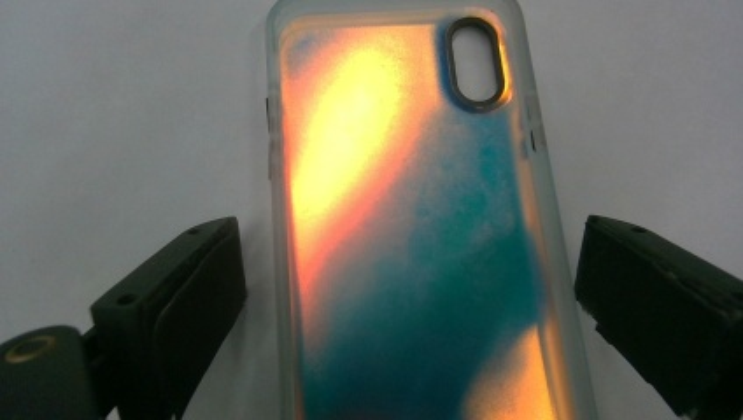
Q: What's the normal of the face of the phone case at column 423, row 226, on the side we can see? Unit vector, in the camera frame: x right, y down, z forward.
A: [0.07, -0.19, -0.98]
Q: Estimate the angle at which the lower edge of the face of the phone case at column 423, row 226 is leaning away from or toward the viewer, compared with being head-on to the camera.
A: toward the viewer by 9 deg
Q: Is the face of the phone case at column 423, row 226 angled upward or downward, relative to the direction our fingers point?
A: upward
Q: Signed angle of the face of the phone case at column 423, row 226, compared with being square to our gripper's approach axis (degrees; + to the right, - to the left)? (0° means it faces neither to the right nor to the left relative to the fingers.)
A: 5
